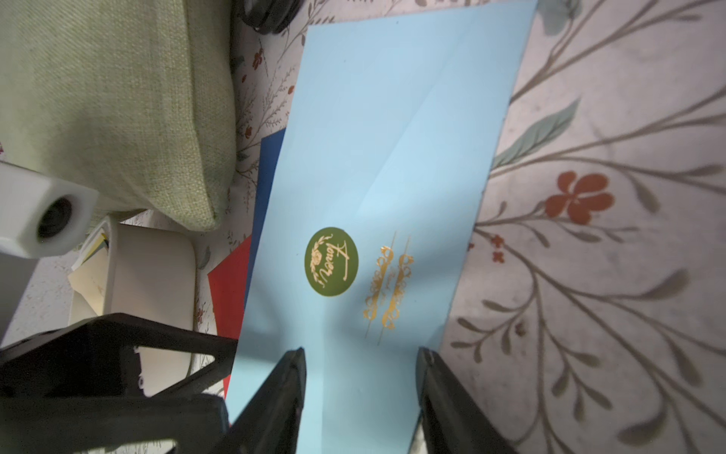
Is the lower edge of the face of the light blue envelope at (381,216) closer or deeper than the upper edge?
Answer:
closer
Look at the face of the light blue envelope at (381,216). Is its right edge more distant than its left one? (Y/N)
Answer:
N
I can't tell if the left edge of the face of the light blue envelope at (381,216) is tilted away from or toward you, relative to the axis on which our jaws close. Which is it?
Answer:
away from me
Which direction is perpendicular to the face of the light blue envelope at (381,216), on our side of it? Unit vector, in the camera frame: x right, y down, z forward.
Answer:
x=-0.57, y=-0.10, z=-0.82
